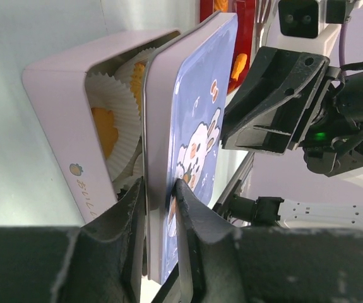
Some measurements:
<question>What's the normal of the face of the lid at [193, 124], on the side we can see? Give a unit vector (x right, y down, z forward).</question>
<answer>(0.91, 0.26, -0.32)</answer>
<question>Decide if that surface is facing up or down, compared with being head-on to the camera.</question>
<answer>Down.</answer>
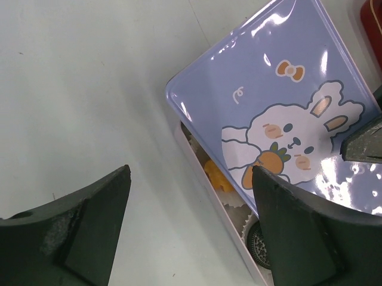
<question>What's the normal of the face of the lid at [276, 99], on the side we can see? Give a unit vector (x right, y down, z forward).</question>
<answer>(-0.05, 0.32, -0.95)</answer>
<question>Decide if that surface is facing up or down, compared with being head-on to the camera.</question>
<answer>Down.</answer>
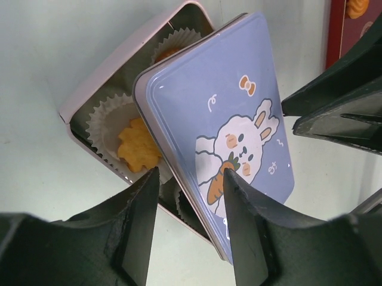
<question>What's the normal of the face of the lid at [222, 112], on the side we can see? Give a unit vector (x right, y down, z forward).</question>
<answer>(0.62, 0.20, -0.75)</answer>
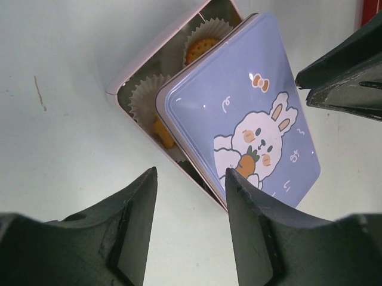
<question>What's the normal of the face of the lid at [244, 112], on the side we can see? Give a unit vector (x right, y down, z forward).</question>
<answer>(0.51, 0.21, -0.83)</answer>
